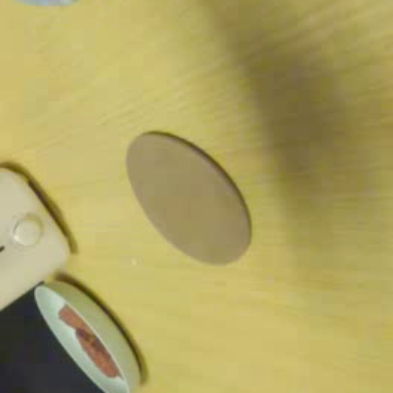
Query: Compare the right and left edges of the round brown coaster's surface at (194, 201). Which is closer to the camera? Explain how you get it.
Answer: Normal (right, down, forward): [-0.64, 0.54, -0.54]
Result: right
